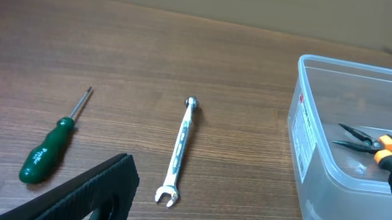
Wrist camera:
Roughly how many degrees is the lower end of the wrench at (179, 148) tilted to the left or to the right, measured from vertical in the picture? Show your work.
Ends: lower (164, 206); upper (193, 96)
Result: left by 15 degrees
